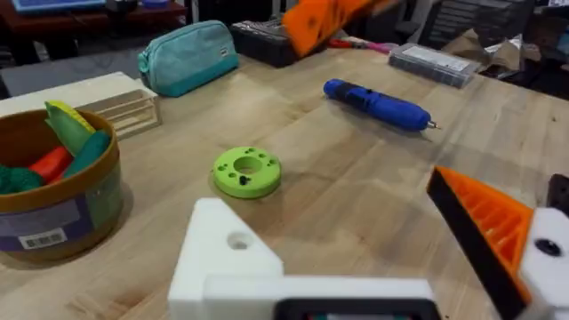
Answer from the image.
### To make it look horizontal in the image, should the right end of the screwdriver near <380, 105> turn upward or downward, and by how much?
Turn it 21° up.

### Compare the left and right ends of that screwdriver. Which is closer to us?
Right.

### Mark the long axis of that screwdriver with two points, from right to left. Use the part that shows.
<439, 128> and <325, 84>

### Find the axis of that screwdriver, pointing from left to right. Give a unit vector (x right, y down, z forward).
(0.74, 0.43, -0.51)

